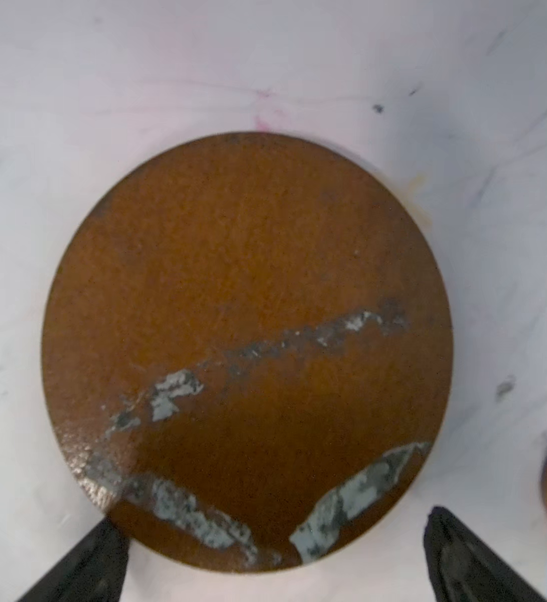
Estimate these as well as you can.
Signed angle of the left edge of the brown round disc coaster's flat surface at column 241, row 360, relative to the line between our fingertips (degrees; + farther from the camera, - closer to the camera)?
-6

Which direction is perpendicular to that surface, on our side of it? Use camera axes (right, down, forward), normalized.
[0.09, -0.07, -0.99]

